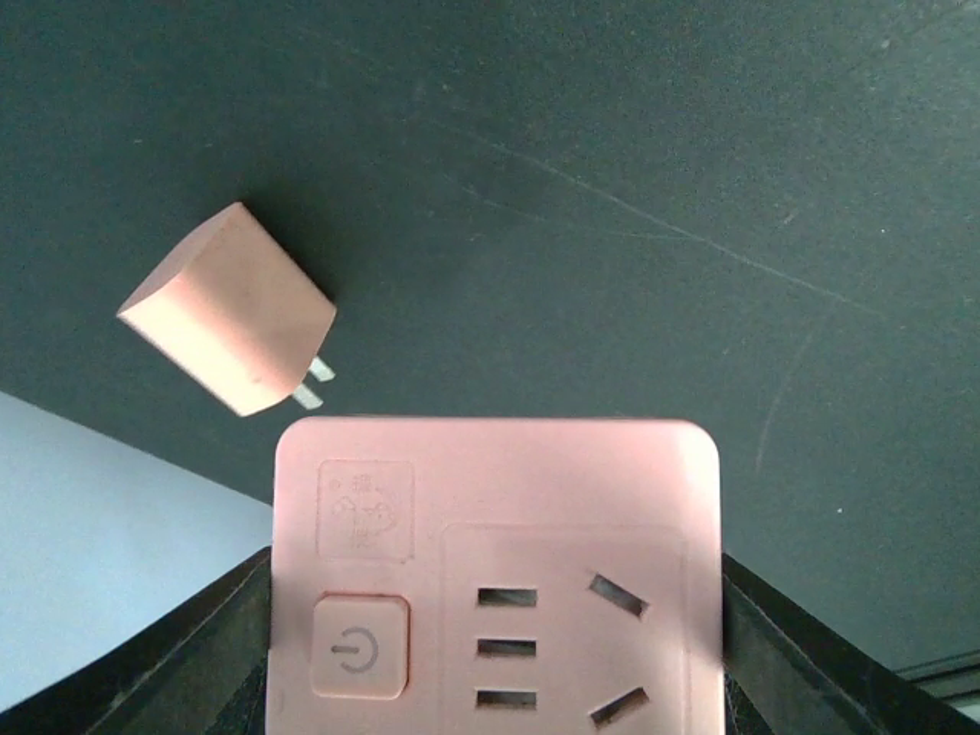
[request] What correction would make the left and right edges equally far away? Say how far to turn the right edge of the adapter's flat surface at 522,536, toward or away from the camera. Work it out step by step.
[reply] Normal (right, down, forward): x=-0.07, y=-0.09, z=-0.99
Result: turn it 1 degree away from the camera
